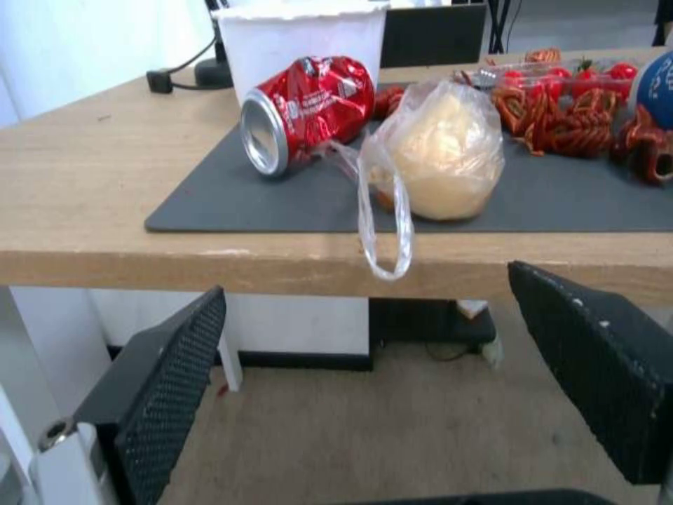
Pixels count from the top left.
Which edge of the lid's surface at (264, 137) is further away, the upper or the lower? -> The lower edge
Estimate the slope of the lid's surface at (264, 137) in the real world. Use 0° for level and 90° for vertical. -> 88°
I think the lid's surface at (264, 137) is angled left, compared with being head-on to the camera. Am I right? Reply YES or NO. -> YES
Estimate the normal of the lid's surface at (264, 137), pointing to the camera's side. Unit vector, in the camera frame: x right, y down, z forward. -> [-0.64, 0.47, -0.61]
